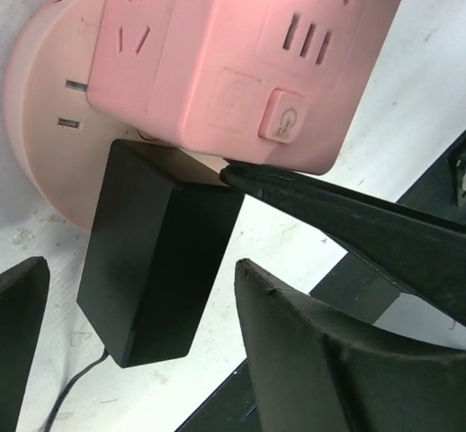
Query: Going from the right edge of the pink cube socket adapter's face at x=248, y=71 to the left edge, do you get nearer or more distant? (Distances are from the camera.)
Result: nearer
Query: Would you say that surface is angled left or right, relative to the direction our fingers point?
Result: right
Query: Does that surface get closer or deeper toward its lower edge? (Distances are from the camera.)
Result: deeper
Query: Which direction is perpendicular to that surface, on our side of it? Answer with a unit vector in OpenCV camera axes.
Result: [0.61, 0.40, -0.69]
